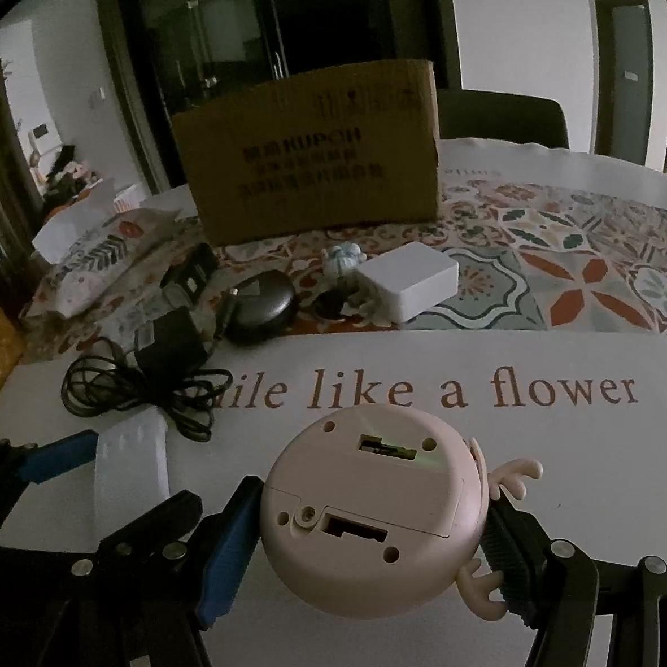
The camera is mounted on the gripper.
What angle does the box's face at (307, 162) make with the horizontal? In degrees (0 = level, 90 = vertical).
90 degrees
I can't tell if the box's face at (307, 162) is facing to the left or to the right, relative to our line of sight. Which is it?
Left
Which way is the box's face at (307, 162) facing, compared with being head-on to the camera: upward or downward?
Down
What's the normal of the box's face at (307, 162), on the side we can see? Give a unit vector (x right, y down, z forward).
(-0.13, 0.68, -0.72)
